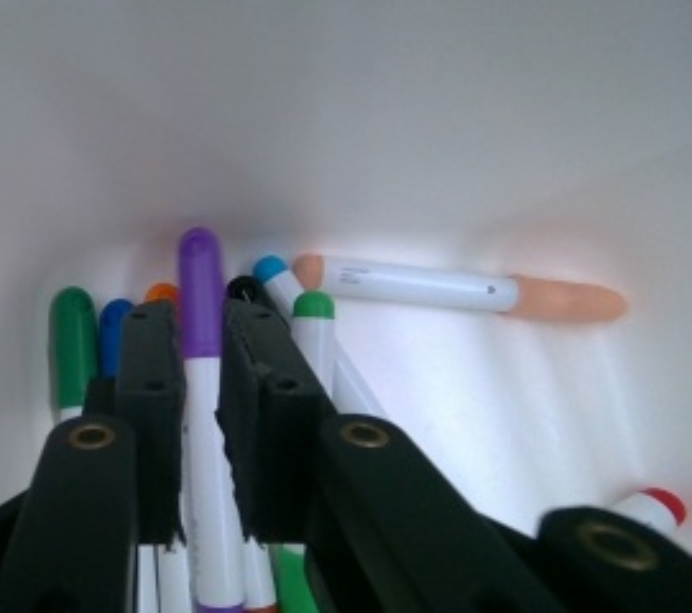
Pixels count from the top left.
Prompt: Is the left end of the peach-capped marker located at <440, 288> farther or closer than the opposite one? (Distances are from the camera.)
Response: Closer.

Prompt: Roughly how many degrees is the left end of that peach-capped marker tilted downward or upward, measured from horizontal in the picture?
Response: Upward by 6 deg.

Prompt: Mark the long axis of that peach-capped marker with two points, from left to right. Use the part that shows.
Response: <293, 271> and <627, 309>

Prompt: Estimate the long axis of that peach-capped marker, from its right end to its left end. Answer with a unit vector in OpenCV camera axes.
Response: (-0.92, -0.11, -0.37)

